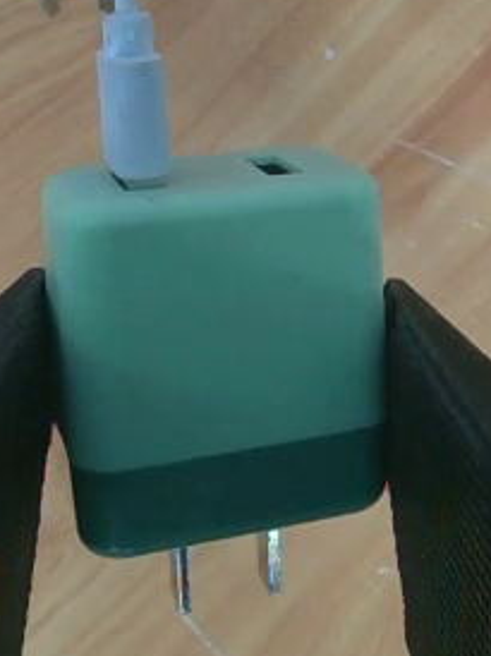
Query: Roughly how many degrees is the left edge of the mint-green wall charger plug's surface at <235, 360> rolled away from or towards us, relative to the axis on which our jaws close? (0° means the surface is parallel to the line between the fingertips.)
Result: 11 degrees towards
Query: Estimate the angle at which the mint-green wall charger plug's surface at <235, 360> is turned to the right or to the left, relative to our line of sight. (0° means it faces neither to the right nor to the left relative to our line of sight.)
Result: 12 degrees right
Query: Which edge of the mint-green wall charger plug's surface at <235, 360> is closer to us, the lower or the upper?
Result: upper
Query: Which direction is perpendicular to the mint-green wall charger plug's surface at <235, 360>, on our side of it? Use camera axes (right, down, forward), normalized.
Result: x=0.20, y=0.31, z=-0.93
